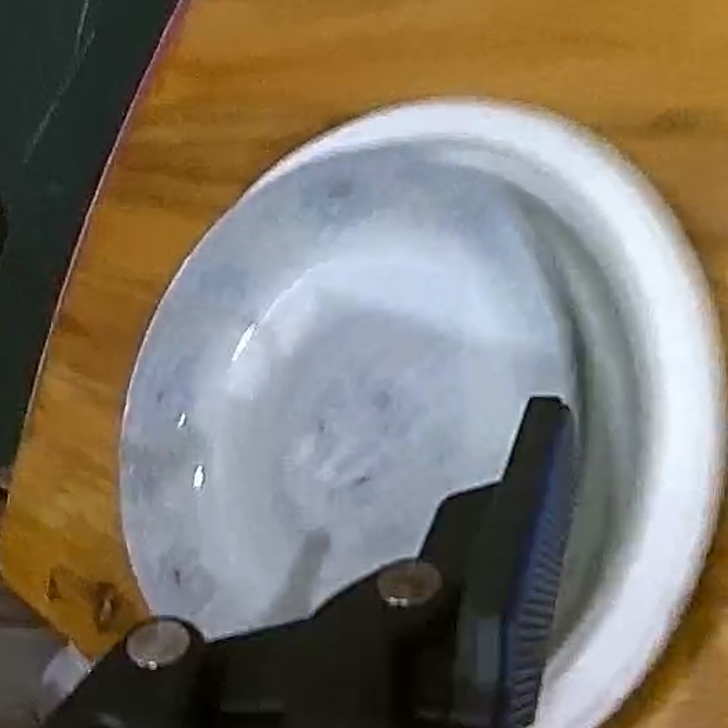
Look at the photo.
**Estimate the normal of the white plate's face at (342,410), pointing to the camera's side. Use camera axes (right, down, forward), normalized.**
[-0.61, -0.25, -0.75]

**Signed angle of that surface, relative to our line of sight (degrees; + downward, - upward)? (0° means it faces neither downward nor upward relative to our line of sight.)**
-15

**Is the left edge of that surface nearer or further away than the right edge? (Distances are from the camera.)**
Further away

